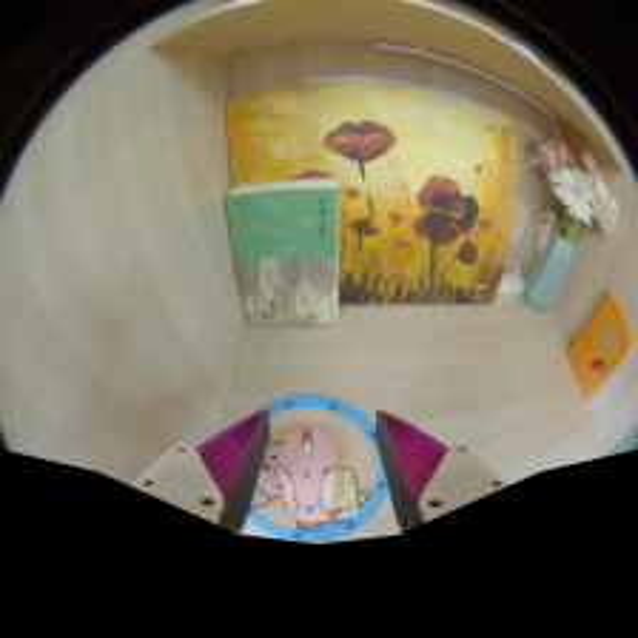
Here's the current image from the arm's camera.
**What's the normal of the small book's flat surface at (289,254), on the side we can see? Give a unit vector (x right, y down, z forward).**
[-0.09, 0.56, -0.82]

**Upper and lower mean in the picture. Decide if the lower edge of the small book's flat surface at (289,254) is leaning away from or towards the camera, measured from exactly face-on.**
away from the camera

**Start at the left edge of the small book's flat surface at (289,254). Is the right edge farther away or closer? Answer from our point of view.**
closer

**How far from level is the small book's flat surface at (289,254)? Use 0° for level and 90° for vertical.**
77°

